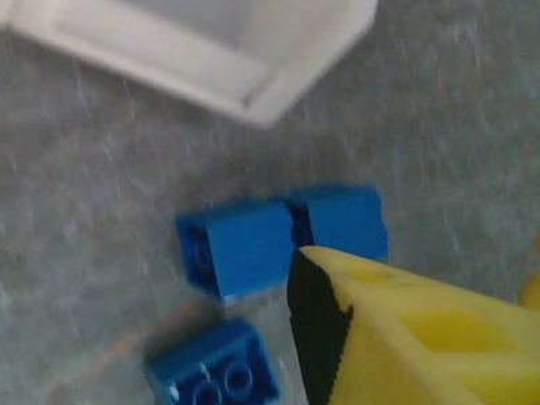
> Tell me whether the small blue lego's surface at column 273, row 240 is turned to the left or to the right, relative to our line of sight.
Right.
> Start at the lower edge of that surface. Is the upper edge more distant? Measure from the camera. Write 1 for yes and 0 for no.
0
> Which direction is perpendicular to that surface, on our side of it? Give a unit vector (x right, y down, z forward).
(0.56, 0.09, -0.82)
